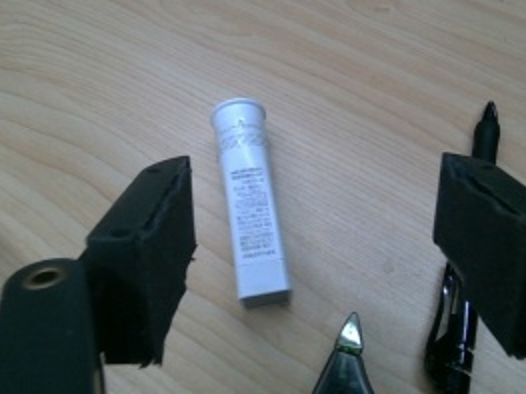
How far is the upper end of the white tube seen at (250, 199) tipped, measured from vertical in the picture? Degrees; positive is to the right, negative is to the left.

-7

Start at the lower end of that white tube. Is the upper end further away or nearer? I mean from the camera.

Further away.

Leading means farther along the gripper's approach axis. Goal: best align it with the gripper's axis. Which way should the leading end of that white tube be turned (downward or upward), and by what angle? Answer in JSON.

{"turn": "down", "degrees": 40}

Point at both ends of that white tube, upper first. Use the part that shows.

(239, 98) and (263, 304)

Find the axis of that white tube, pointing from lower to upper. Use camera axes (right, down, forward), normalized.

[-0.12, -0.89, 0.44]

